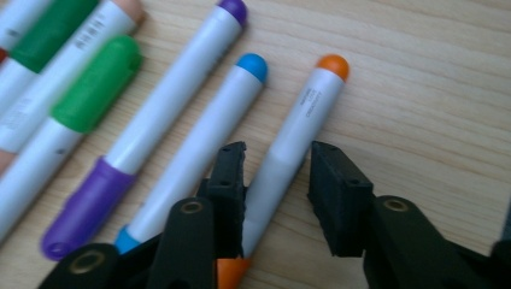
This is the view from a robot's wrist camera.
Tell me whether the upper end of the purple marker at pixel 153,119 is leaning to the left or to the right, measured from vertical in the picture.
Right.
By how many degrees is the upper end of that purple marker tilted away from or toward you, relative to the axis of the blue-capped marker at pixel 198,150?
Toward by 1°.
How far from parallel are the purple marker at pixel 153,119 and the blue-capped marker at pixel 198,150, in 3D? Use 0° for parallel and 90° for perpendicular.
1°.
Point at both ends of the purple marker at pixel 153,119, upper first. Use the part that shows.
241,1 and 50,258
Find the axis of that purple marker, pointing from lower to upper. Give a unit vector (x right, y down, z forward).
(0.58, -0.81, 0.05)
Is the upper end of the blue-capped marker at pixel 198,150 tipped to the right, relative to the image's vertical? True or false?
True.
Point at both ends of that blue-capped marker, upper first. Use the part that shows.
262,58 and 125,254
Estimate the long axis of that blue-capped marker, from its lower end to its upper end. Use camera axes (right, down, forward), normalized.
(0.57, -0.82, 0.06)
